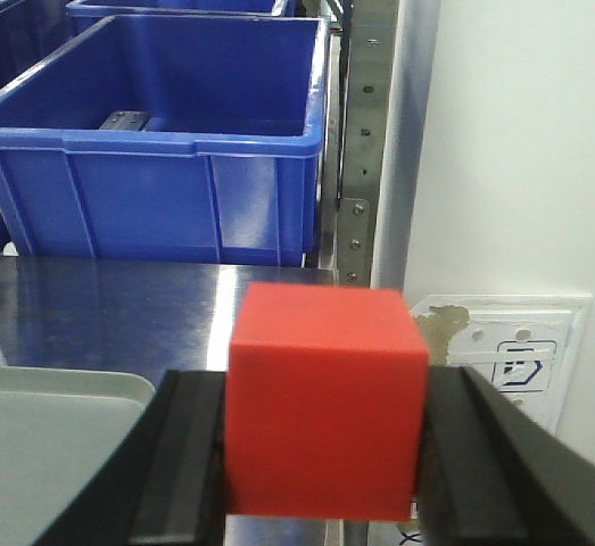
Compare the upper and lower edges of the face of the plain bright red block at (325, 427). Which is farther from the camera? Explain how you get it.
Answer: Normal (right, down, forward): (0.05, 0.43, -0.90)
Result: the lower edge
